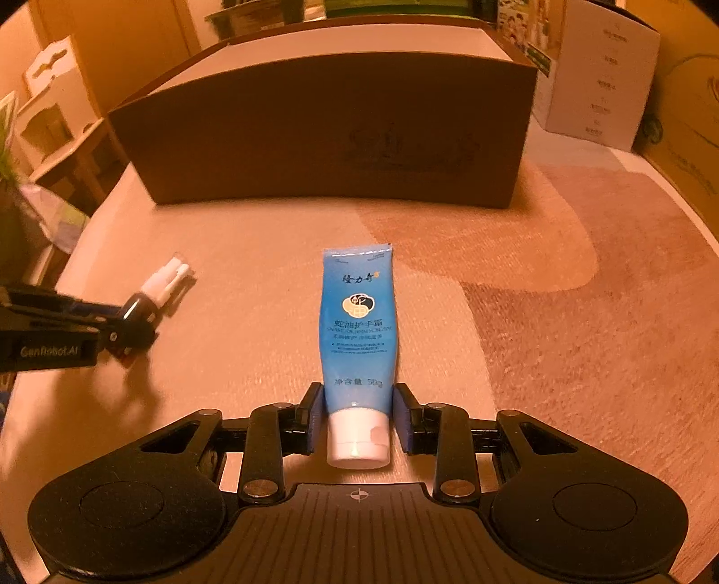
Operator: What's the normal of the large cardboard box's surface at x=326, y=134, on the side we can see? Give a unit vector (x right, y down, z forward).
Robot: x=-0.17, y=0.80, z=-0.57
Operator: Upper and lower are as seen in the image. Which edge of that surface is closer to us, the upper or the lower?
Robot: Upper
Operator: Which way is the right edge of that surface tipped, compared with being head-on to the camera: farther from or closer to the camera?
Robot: Closer
